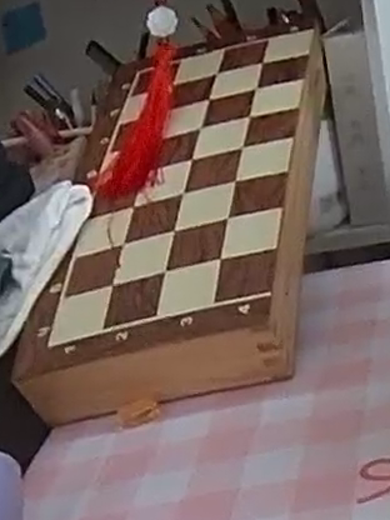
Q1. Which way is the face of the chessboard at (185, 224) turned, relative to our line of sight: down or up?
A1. Up

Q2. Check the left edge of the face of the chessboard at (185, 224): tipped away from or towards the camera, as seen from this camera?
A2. Away from the camera

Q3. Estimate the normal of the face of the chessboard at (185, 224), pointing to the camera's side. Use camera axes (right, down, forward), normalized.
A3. x=-0.34, y=-0.69, z=-0.64

